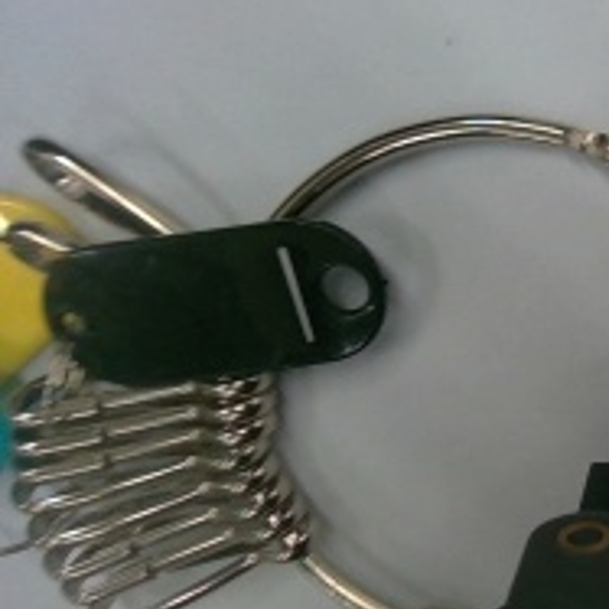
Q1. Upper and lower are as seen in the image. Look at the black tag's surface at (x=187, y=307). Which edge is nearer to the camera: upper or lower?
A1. the upper edge

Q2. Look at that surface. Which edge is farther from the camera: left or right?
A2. the left edge

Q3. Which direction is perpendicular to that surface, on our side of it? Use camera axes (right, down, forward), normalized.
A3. x=-0.37, y=0.27, z=-0.89

